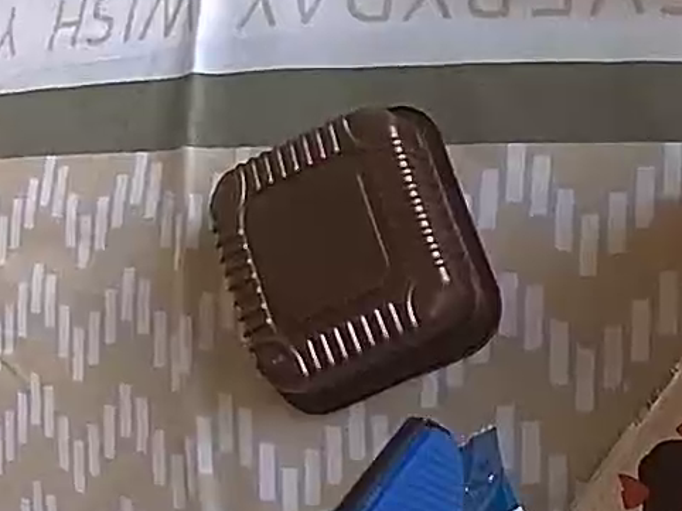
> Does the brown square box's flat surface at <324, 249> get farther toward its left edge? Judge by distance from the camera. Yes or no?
Yes
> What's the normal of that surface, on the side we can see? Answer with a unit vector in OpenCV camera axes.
[-0.35, -0.12, -0.93]
